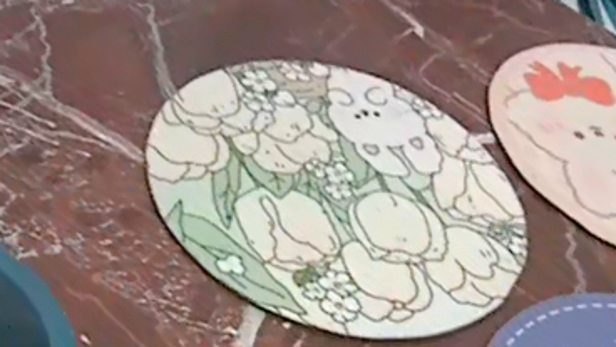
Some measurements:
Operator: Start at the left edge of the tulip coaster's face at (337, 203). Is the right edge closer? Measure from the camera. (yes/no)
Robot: No.
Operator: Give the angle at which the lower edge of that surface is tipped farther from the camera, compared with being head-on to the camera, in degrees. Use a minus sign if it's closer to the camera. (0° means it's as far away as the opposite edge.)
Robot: -50
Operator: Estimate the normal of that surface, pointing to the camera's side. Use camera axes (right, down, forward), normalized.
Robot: x=0.26, y=-0.75, z=-0.61
